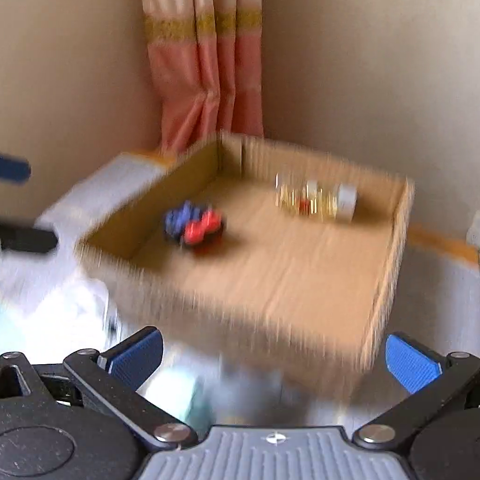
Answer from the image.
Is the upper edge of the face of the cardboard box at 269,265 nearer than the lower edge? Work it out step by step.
Normal (right, down, forward): x=0.00, y=-0.75, z=-0.66
Result: nope
